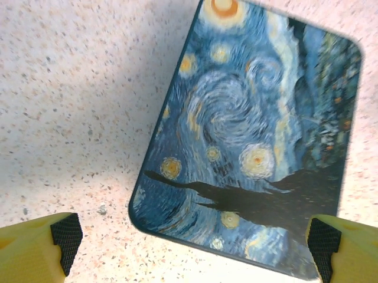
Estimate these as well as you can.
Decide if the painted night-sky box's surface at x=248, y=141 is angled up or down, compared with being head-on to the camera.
Up.

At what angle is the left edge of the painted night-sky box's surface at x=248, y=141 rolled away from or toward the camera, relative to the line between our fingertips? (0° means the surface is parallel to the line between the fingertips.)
7 degrees toward.

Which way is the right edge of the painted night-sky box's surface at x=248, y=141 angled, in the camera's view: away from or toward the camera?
Away.

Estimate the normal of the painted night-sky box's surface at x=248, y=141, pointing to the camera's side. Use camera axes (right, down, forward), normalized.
[0.11, -0.16, -0.98]

